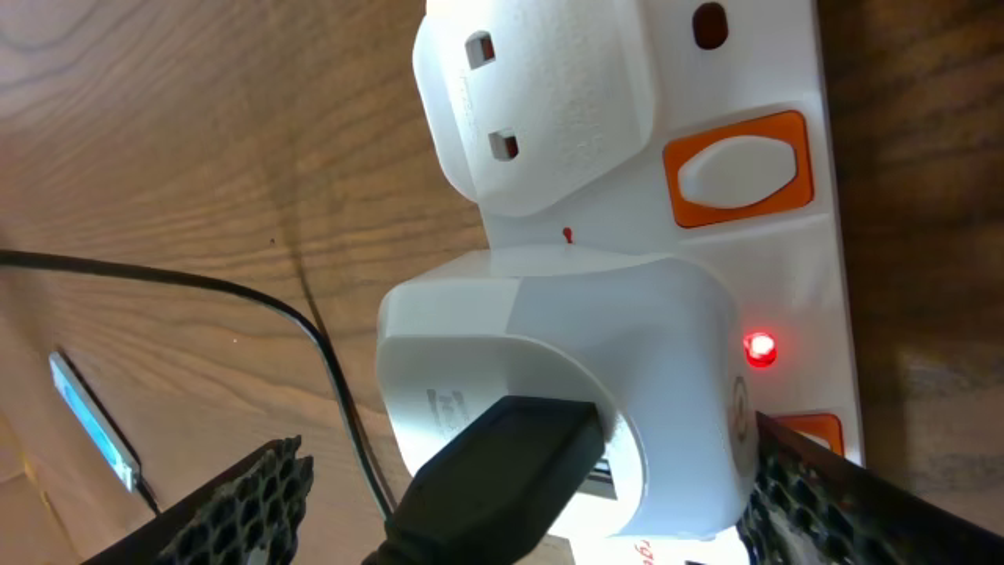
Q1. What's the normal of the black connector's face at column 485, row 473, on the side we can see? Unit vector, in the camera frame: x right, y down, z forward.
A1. [-0.19, -0.95, -0.24]

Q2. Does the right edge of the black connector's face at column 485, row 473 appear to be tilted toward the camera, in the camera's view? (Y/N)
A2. Y

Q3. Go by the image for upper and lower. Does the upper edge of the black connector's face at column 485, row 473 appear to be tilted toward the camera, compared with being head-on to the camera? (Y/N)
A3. N

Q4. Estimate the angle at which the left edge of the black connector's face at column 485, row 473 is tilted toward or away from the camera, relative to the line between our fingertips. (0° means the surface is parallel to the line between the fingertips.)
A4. 11 degrees away

